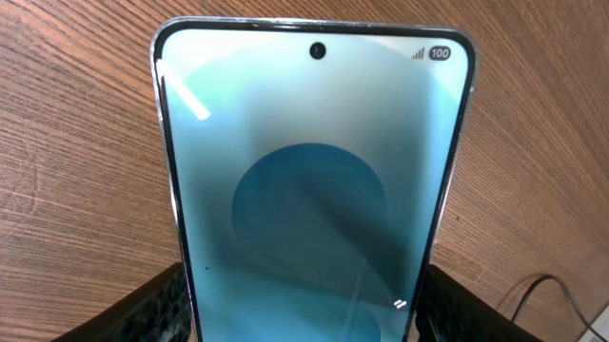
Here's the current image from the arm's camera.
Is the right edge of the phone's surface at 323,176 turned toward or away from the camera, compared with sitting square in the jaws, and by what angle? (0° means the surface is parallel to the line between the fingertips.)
2° toward the camera
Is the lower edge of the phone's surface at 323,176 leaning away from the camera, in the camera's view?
yes
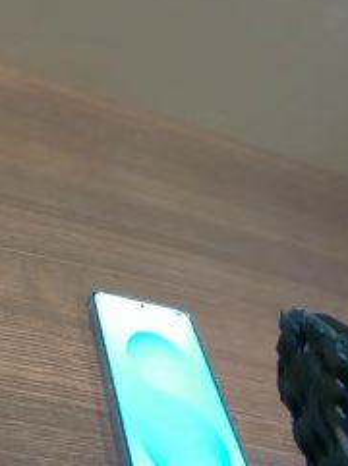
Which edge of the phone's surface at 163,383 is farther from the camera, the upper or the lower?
the upper edge
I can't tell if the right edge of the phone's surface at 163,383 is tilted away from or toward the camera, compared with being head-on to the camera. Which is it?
away from the camera
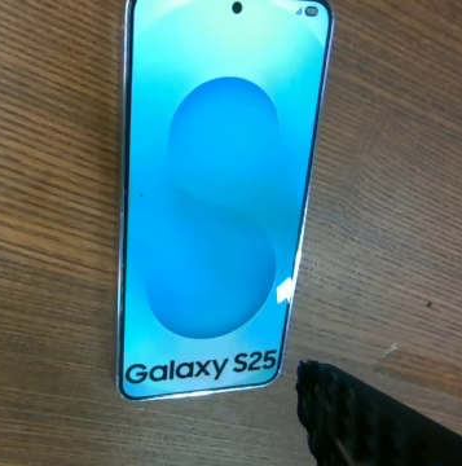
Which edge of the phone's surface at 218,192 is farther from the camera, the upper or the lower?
the lower edge
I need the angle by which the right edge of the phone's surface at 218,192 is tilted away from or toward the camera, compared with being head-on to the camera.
26° away from the camera
